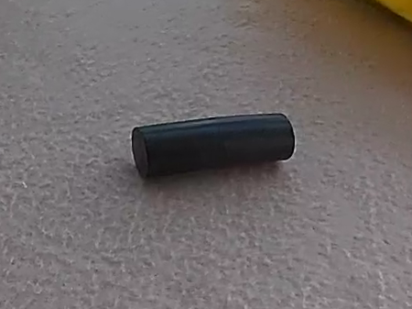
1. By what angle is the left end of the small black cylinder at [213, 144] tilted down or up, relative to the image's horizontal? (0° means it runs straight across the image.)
8 degrees down.
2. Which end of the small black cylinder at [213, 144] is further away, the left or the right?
The right end.
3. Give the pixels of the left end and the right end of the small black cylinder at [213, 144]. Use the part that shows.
[133, 156] and [293, 135]
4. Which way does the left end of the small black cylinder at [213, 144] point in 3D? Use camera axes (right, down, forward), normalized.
x=-0.92, y=0.16, z=-0.36
